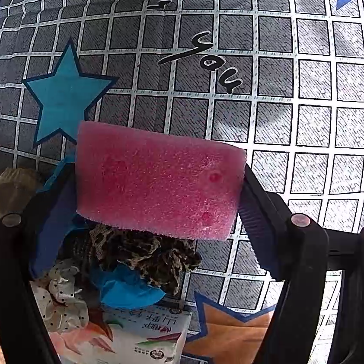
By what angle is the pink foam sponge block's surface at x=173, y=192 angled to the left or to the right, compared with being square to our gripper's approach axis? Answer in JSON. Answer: {"direction": "left", "degrees": 6}
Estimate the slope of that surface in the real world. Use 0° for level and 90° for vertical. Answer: 14°
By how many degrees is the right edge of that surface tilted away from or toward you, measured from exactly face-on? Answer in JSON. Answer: {"direction": "toward", "degrees": 2}
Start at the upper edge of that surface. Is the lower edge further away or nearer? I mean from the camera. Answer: Further away
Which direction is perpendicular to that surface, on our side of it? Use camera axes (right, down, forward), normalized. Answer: (0.00, 0.26, -0.97)
